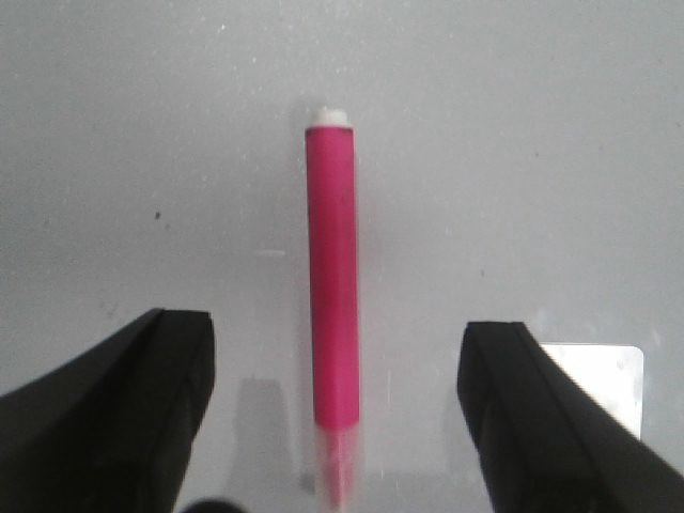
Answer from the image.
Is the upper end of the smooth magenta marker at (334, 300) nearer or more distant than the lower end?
Nearer

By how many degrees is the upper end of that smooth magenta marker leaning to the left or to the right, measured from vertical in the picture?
To the left by 2 deg

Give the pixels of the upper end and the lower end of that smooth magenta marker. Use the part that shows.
(328, 109) and (340, 512)

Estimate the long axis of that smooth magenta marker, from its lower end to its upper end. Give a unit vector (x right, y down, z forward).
[-0.03, -0.99, -0.13]

